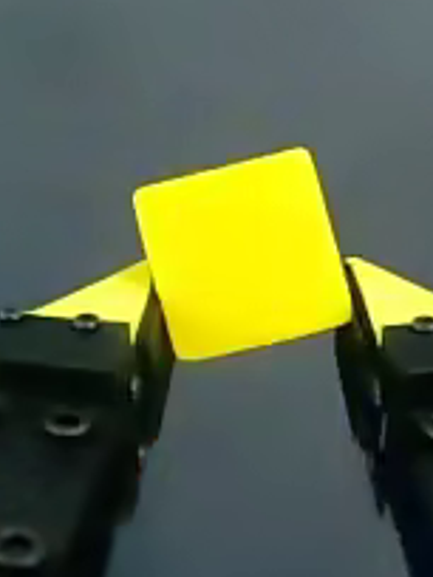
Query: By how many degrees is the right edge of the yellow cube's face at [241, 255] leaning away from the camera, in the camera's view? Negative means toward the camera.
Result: -1
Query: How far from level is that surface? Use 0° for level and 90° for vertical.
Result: 14°
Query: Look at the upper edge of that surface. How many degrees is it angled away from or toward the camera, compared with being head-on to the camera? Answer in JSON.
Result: {"direction": "toward", "degrees": 4}
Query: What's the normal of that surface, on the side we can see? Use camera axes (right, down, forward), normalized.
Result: (-0.05, 0.12, -0.99)
